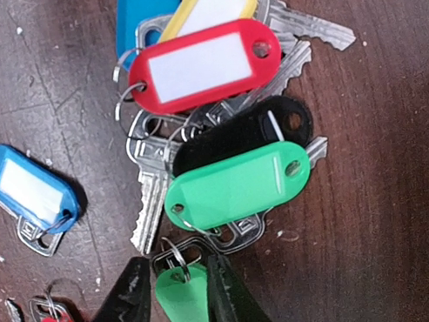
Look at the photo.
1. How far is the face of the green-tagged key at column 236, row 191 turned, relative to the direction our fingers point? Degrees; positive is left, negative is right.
-4
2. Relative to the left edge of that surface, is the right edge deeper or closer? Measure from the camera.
deeper
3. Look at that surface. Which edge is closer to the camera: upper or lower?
upper
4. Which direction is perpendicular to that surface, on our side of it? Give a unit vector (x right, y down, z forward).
x=0.19, y=0.32, z=-0.93
